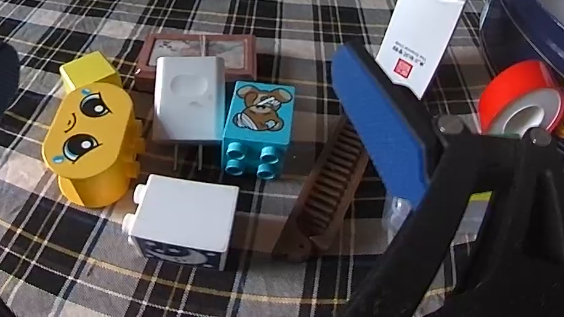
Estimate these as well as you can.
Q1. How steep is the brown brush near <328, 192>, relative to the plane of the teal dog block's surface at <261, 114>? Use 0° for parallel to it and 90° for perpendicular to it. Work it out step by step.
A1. Ends: upper <354, 118>; lower <295, 262>
Axis, lower to upper (right, down, forward): (0.36, -0.79, 0.49)
Other normal: (0.11, -0.52, -0.85)
Result: 2 deg

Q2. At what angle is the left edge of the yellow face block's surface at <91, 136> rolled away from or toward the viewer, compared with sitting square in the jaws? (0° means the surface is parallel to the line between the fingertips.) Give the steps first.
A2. Normal (right, down, forward): (0.12, -0.53, -0.84)
Line between the fingertips: (0.96, -0.08, 0.28)
Result: Away by 4 deg

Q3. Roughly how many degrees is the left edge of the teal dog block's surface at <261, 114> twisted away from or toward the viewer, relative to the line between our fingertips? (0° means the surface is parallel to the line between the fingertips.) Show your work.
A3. Normal (right, down, forward): (0.11, -0.52, -0.85)
Line between the fingertips: (0.96, -0.08, 0.28)
Result: Away by 5 deg

